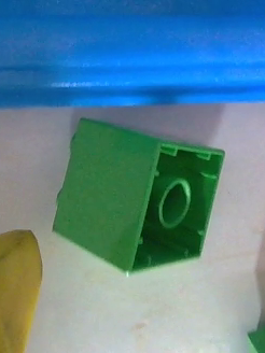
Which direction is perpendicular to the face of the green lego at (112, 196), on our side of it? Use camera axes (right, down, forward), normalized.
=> (-0.69, -0.04, -0.73)
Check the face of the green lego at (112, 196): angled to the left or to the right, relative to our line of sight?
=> left
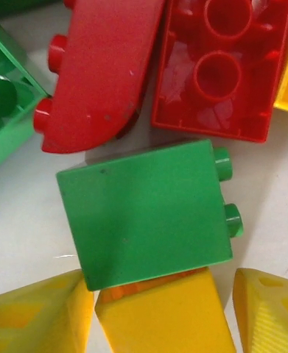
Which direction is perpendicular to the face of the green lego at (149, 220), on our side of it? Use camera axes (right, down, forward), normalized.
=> (-0.03, 0.11, -0.99)
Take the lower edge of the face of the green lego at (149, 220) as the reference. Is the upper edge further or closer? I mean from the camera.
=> closer
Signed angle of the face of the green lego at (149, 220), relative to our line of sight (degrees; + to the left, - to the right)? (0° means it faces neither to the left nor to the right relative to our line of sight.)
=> 0
